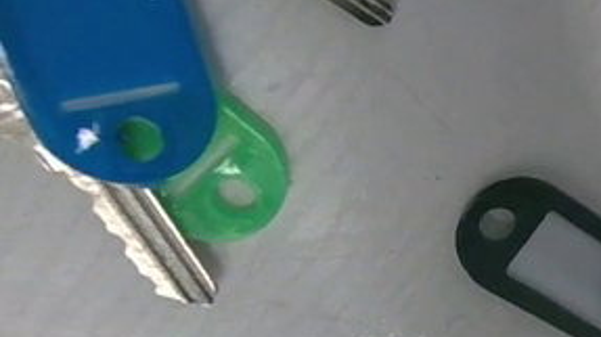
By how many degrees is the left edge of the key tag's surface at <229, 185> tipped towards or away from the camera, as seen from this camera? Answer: away by 4 deg
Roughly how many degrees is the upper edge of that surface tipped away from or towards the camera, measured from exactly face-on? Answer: towards by 27 deg
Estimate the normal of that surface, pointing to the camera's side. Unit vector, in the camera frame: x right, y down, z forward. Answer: x=0.00, y=0.44, z=-0.90
